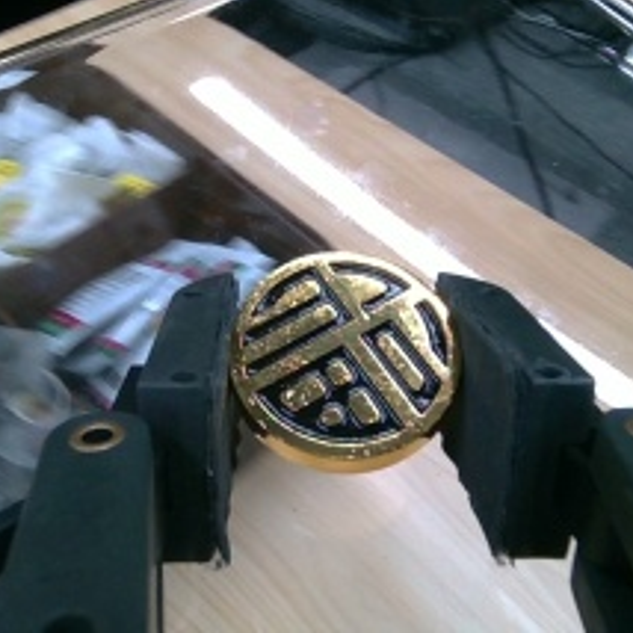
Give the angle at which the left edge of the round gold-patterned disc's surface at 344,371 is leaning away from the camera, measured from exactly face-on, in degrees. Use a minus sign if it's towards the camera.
0
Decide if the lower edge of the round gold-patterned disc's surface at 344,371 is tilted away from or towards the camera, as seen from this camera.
Towards.
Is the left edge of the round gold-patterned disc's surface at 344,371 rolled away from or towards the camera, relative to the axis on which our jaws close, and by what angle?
6 degrees away.
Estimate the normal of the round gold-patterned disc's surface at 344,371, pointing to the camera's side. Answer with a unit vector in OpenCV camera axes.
[-0.05, -0.45, -0.89]
